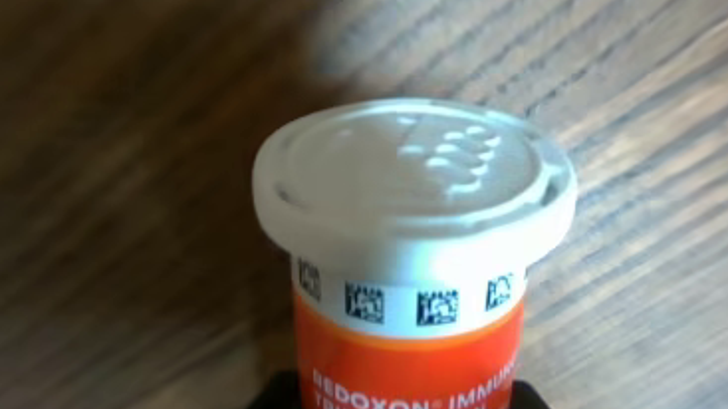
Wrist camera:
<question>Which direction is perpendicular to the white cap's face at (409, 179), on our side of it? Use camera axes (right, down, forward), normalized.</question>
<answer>x=-0.04, y=-0.82, z=-0.57</answer>
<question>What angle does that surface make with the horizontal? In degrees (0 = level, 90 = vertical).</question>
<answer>81 degrees</answer>
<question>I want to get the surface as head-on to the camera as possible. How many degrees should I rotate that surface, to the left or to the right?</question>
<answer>0 degrees</answer>
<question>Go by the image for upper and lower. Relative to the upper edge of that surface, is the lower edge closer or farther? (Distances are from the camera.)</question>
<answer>Closer</answer>
